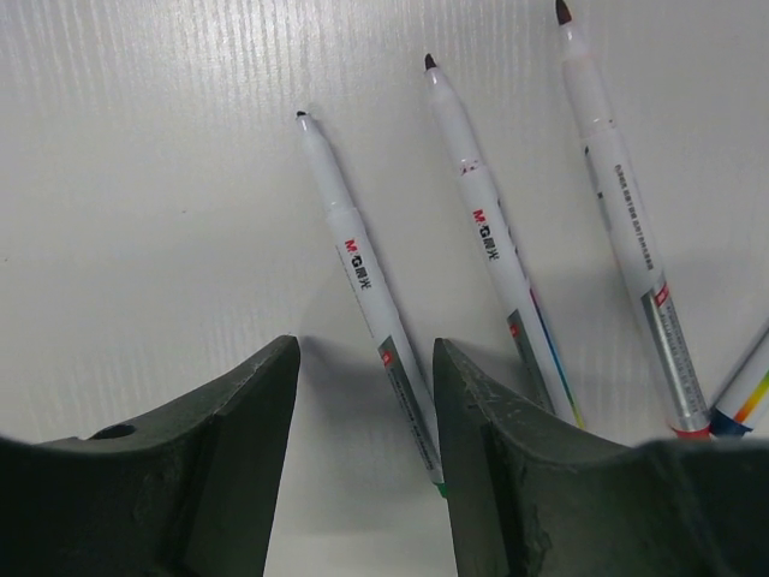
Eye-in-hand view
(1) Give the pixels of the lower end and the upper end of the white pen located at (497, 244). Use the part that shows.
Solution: (566, 431) and (425, 56)
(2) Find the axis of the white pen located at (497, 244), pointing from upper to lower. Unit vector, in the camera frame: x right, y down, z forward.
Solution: [0.38, 0.91, 0.14]
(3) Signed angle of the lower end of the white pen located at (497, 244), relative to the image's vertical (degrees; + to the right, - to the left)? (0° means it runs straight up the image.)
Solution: 21
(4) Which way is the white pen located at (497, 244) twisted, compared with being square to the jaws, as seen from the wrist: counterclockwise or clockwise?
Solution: Counterclockwise.
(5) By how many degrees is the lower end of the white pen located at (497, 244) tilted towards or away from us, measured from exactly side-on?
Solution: Away from us by 10 deg.
